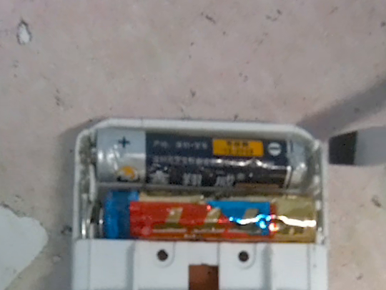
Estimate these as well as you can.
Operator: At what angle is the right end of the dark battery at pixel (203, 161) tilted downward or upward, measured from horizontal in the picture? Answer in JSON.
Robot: {"direction": "down", "degrees": 2}
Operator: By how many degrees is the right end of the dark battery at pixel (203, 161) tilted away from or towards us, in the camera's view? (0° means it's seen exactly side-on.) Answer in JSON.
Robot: {"direction": "away", "degrees": 4}
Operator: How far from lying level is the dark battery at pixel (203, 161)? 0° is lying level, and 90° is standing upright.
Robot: 1°.
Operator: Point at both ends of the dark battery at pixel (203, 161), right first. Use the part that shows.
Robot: (310, 165) and (95, 156)
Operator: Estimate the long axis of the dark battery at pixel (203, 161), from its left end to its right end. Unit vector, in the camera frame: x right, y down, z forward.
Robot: (1.00, 0.04, 0.05)
